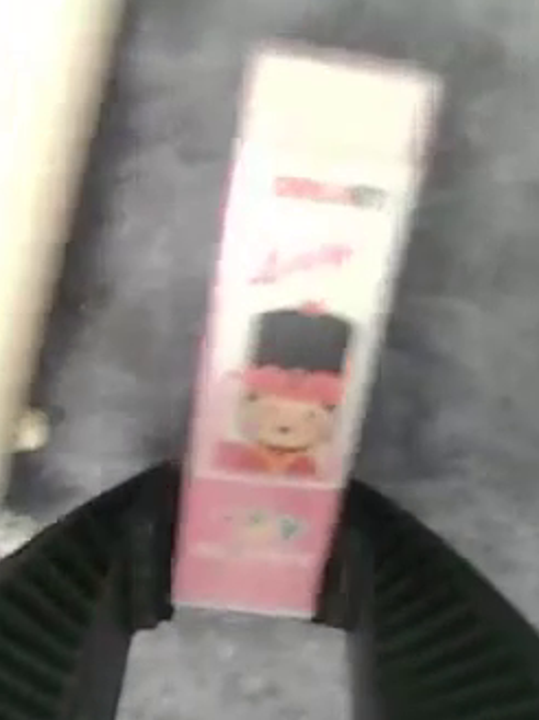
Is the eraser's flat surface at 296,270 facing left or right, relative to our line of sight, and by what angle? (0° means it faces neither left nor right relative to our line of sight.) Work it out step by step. Normal (right, down, forward): x=0.00, y=0.43, z=-0.90
Result: 2° right
